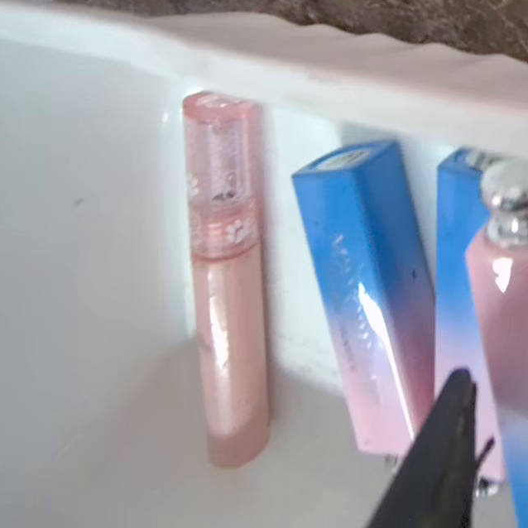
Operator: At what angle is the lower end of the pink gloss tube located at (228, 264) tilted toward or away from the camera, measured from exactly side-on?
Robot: Away from the camera by 31 deg.
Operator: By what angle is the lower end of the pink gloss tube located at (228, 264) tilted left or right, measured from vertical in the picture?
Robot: Right by 2 deg.
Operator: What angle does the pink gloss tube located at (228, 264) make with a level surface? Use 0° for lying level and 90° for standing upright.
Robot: 1 deg.
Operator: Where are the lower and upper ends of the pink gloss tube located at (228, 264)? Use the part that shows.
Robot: (236, 467) and (221, 91)
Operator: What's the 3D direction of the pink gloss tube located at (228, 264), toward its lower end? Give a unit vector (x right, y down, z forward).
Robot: x=0.09, y=0.87, z=0.49
